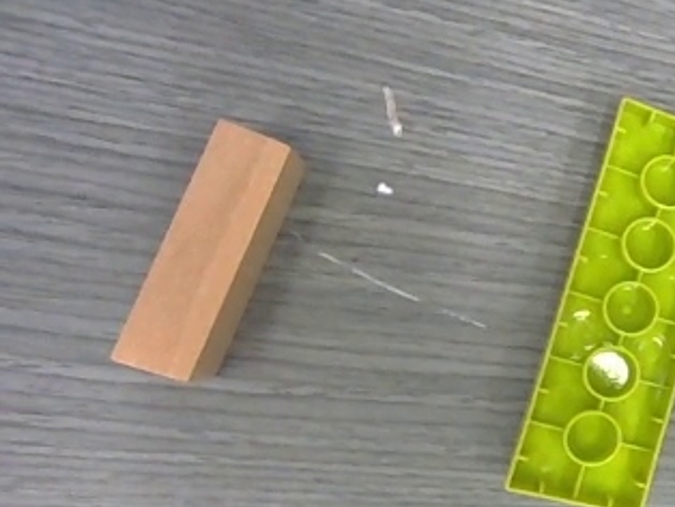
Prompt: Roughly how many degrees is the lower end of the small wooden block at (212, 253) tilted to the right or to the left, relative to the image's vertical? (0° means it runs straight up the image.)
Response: 23 degrees left

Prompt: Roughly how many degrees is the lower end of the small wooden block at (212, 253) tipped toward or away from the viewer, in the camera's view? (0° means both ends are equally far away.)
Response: 0 degrees

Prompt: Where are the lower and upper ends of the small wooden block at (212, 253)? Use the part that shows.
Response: (160, 375) and (263, 135)

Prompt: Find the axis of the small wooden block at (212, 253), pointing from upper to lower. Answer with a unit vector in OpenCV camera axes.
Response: (-0.35, 0.94, -0.04)

